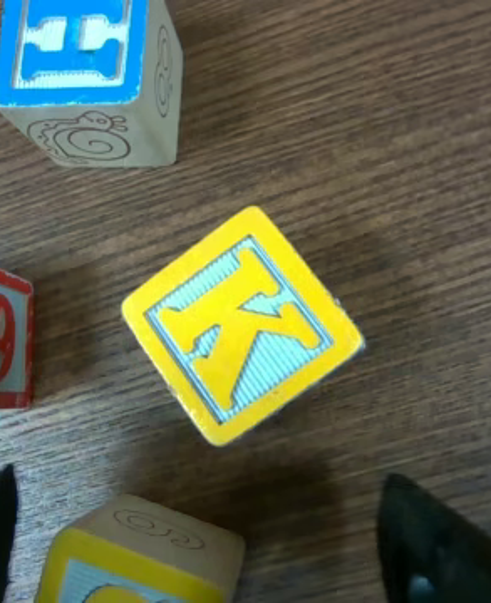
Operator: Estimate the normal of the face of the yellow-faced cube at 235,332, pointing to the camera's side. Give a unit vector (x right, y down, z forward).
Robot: (-0.10, -0.13, -0.99)
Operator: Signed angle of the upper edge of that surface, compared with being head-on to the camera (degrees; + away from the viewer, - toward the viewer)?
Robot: 4
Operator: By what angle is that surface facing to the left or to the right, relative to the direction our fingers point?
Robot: to the left by 12 deg
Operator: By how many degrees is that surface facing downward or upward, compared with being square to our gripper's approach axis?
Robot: upward by 32 deg
